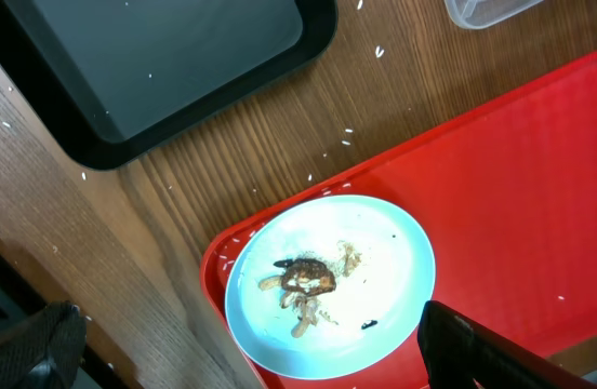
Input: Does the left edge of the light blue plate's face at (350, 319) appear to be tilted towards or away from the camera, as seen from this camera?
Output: Towards the camera
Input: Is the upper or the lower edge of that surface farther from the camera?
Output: The lower edge
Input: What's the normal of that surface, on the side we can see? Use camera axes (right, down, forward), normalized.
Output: x=0.22, y=0.33, z=-0.92
